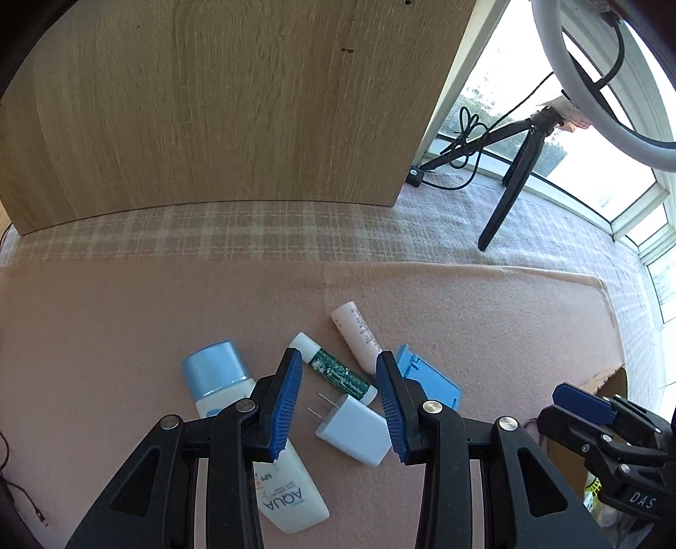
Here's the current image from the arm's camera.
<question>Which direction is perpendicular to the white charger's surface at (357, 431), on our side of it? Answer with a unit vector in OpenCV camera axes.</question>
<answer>[0.20, -0.43, -0.88]</answer>
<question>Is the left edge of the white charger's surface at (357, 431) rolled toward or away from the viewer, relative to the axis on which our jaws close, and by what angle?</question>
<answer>11° toward the viewer</answer>
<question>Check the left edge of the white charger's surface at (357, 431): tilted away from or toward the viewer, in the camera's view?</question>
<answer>Toward the viewer</answer>
